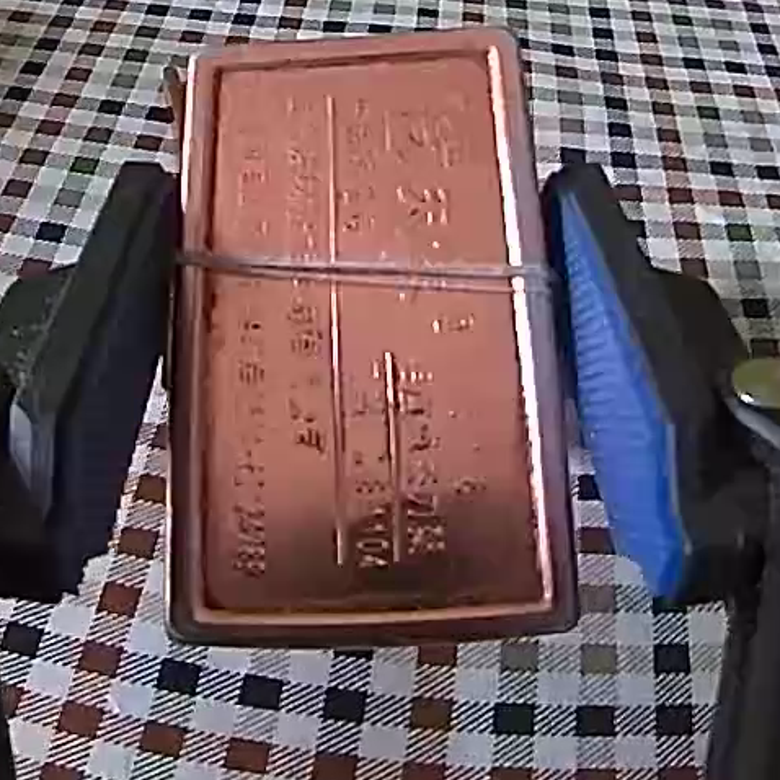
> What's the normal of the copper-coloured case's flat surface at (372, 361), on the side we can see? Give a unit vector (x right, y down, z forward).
[-0.03, -0.24, -0.97]
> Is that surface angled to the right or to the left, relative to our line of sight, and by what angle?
3° left
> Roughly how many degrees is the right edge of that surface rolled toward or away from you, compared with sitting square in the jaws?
4° toward
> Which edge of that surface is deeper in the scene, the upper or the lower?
Upper
